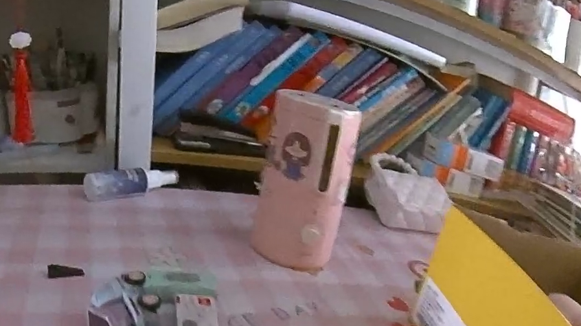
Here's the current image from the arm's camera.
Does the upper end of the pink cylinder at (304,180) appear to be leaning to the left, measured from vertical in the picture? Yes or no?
no
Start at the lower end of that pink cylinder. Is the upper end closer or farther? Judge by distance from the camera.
closer
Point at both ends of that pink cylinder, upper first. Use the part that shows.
(318,95) and (286,266)
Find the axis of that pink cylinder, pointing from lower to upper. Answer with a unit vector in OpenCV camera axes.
[0.19, -0.95, -0.25]
